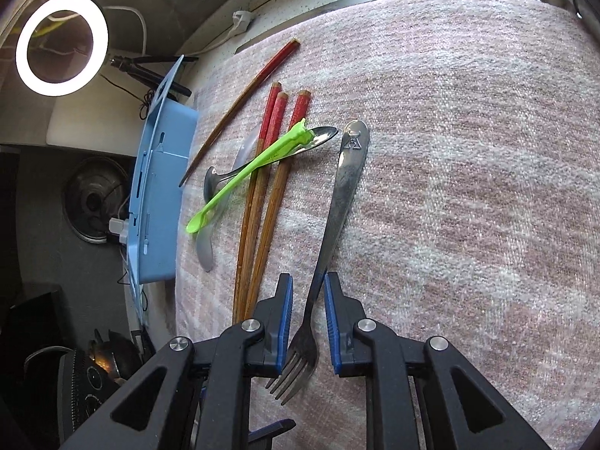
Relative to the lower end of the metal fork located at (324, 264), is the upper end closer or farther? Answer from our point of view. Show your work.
Ends: upper (358, 120); lower (284, 405)
Axis, lower to upper (right, down, forward): (0.22, -0.97, -0.15)
Result: closer
